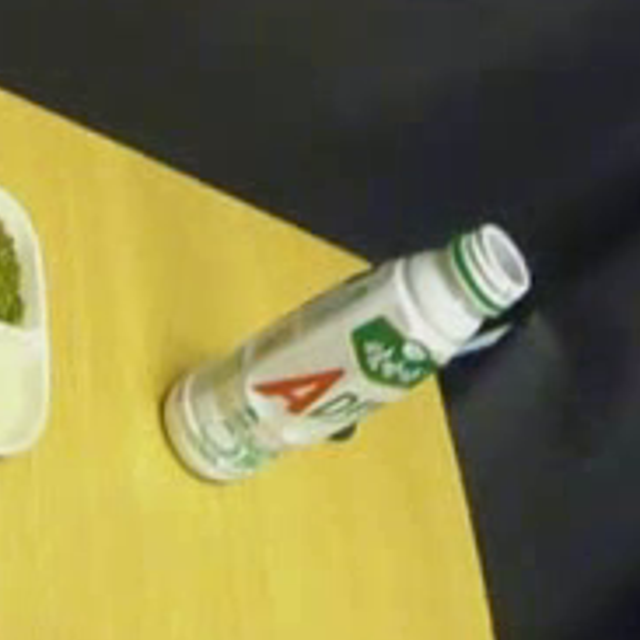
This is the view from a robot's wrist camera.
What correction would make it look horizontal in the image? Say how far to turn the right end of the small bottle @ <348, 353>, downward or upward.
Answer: turn it 30 degrees down
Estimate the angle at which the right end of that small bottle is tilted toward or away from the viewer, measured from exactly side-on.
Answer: 23 degrees toward
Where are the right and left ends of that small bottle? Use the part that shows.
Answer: <518, 251> and <173, 448>
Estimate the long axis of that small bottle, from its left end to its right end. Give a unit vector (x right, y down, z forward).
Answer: x=0.77, y=-0.51, z=-0.38
